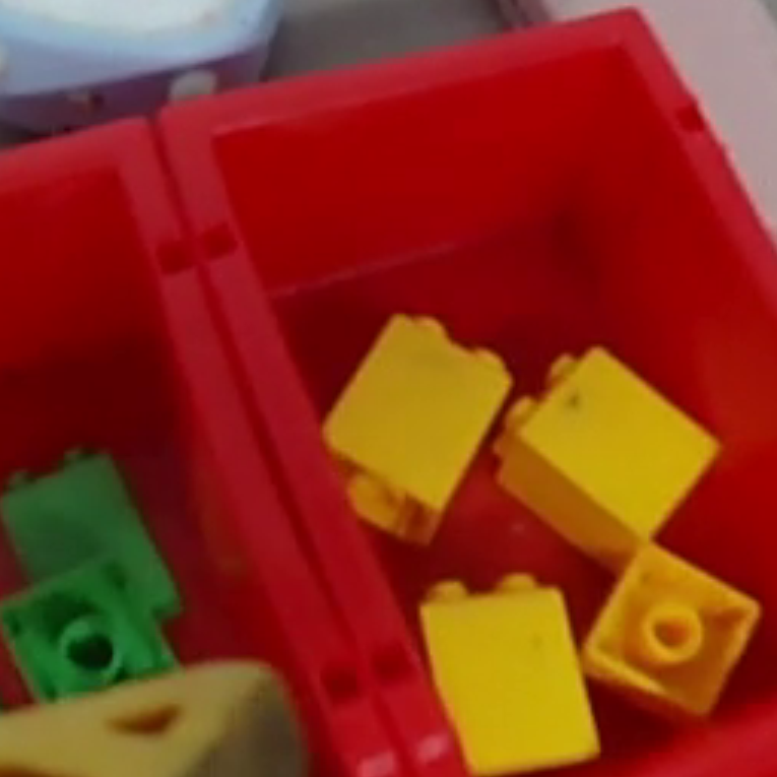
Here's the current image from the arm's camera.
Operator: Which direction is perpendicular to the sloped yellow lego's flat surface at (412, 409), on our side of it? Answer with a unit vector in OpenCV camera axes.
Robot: (0.14, -0.38, -0.91)
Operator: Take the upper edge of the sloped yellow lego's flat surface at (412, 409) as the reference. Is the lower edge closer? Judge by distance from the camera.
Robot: yep
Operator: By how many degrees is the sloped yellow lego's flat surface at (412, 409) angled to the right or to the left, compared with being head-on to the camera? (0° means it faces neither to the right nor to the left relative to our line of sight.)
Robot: 10 degrees to the right
